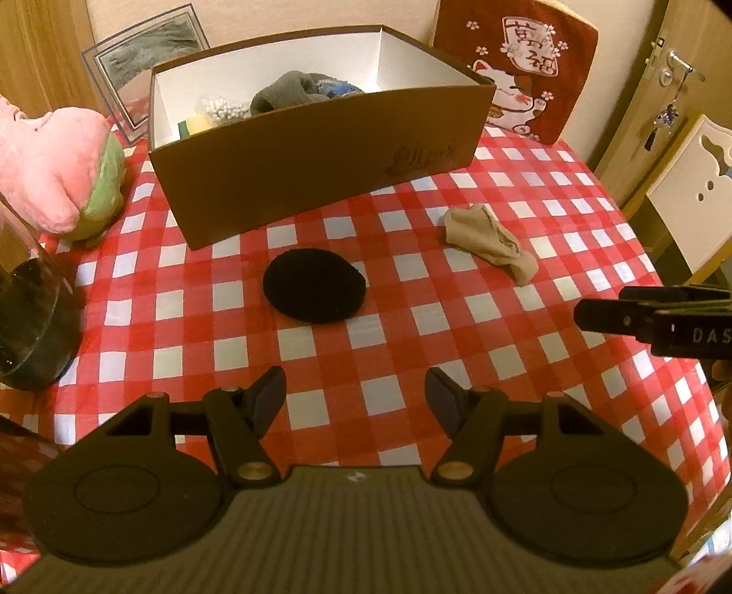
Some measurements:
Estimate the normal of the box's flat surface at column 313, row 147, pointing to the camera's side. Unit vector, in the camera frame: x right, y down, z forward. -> (0.46, 0.79, -0.41)
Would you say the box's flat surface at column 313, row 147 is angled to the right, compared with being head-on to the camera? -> yes
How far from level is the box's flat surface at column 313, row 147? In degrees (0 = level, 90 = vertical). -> 89 degrees
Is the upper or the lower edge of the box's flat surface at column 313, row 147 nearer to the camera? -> upper
